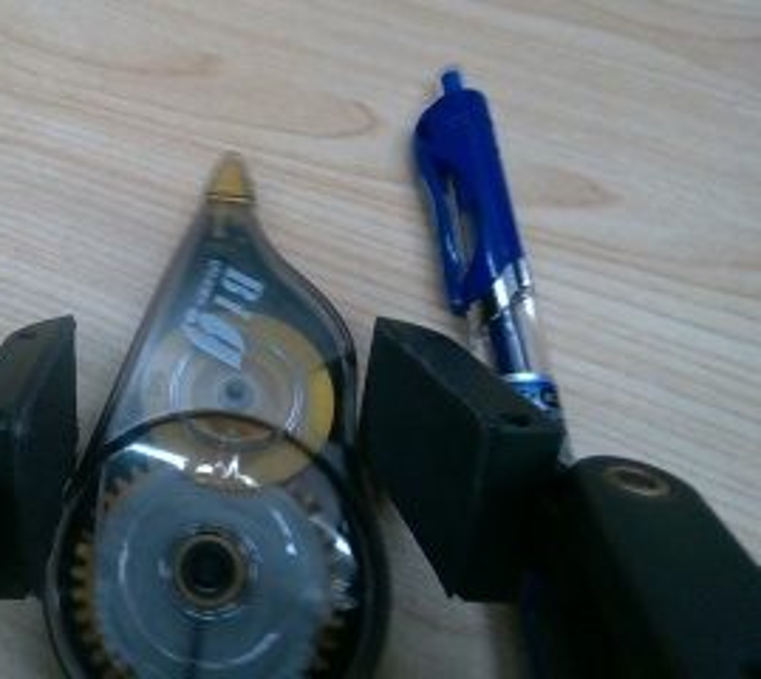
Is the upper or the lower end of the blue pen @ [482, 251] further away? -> upper
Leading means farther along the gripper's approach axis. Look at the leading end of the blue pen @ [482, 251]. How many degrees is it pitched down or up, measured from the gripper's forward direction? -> 47° up
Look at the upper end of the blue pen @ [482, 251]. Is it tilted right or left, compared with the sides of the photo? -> left
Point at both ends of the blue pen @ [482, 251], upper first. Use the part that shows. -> [432, 78] and [531, 424]
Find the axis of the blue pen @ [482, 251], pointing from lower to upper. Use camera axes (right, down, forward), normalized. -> (-0.16, -0.90, 0.40)
